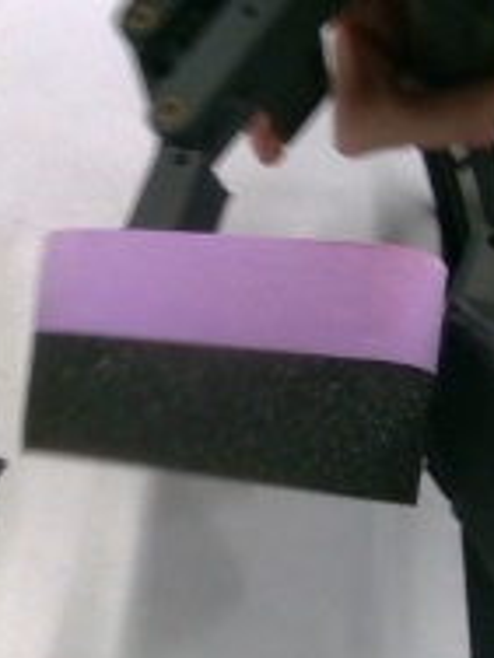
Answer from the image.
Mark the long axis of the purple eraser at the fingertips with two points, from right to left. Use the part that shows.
(443,309) and (40,284)
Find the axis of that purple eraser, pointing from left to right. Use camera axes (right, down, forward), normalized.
(0.99, 0.07, -0.08)
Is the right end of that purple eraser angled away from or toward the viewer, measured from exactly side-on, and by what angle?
toward by 6°
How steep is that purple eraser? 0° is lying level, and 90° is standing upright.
18°
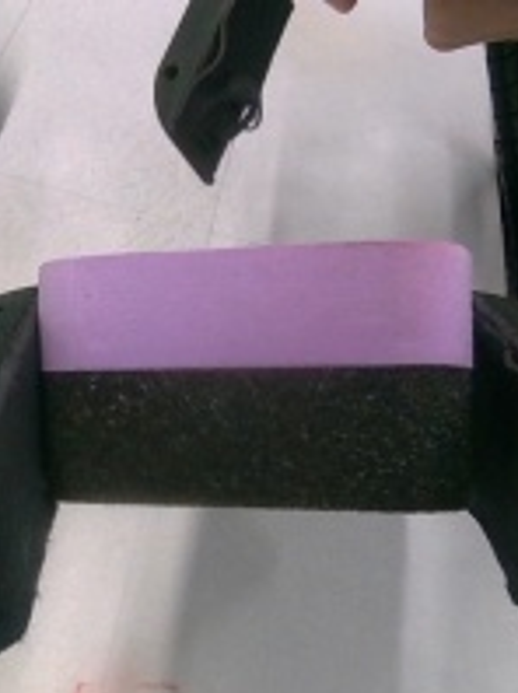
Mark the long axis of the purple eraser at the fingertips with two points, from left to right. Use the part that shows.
(40,318) and (471,309)
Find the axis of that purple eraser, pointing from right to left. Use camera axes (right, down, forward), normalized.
(-1.00, 0.01, 0.06)
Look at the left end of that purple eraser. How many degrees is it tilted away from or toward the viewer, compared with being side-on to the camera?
away by 4°
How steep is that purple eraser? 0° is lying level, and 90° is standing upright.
18°
